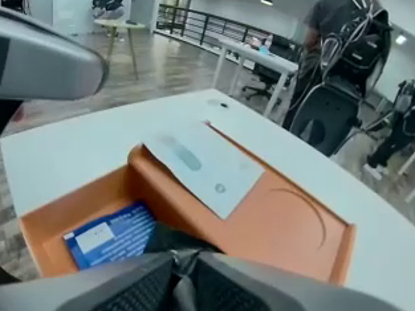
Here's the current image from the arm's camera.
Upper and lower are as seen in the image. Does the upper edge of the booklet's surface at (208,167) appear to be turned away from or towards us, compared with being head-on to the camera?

Away

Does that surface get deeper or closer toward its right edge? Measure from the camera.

Deeper

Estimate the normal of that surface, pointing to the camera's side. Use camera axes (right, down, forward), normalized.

(0.35, -0.63, -0.69)

